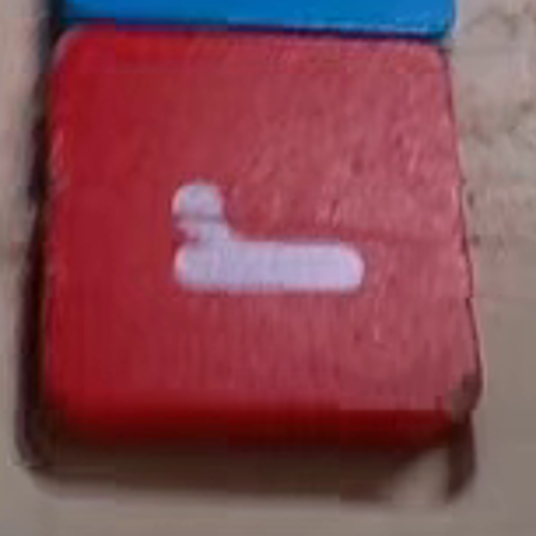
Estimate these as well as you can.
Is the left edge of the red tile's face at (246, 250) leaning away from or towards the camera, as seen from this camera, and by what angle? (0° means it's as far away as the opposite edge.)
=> 10° towards the camera
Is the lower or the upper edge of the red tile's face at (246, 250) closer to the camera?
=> The lower edge
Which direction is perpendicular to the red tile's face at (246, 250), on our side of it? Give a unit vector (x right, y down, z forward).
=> [0.17, -0.38, -0.91]
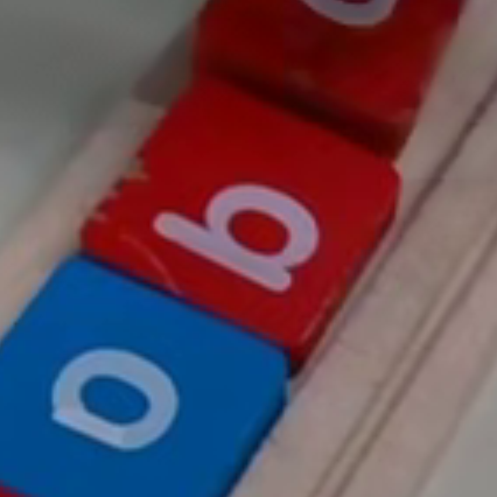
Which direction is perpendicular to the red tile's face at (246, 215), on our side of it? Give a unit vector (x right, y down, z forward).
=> [0.05, -0.55, -0.83]
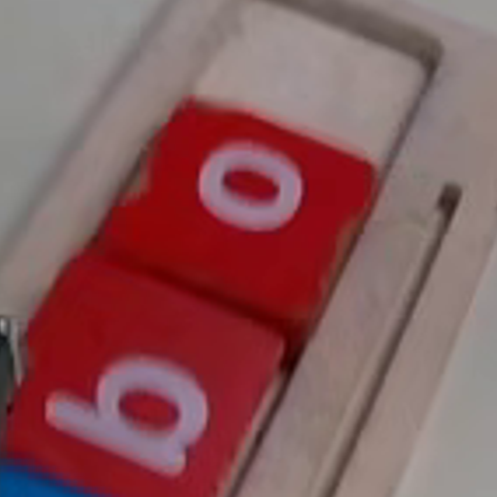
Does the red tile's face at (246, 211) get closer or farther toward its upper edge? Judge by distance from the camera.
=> Farther
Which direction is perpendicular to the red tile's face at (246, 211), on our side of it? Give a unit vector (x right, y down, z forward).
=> [0.14, -0.53, -0.84]
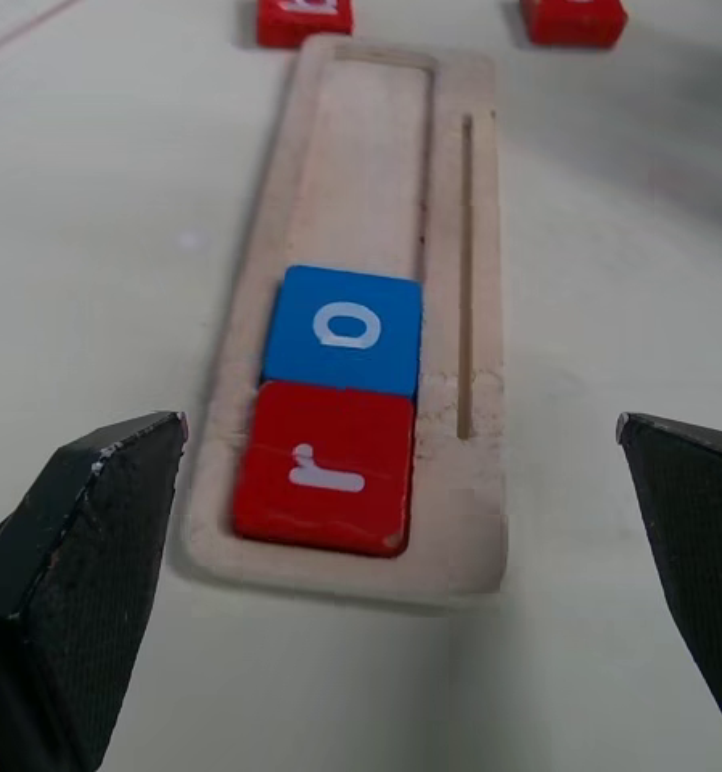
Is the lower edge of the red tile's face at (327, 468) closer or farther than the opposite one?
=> Closer
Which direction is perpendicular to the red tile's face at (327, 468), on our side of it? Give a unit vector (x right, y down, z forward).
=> [0.09, -0.50, -0.86]
